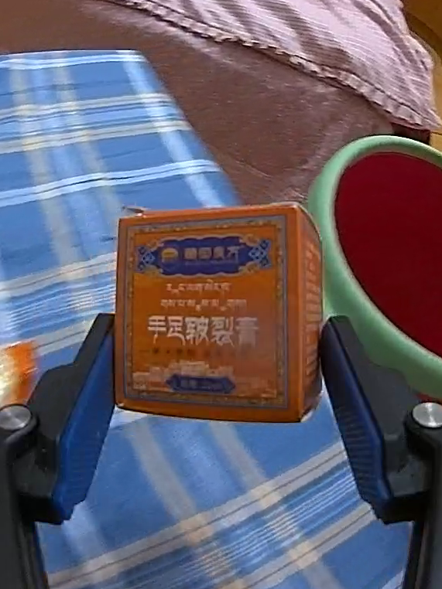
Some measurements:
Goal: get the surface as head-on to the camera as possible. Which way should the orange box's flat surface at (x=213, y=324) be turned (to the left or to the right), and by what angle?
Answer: Turn it 19 degrees right.
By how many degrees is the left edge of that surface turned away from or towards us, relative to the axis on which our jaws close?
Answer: 17 degrees away.
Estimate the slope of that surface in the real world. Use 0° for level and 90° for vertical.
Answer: 48 degrees.
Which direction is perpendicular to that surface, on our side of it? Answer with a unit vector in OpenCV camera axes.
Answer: x=-0.30, y=-0.02, z=-0.95
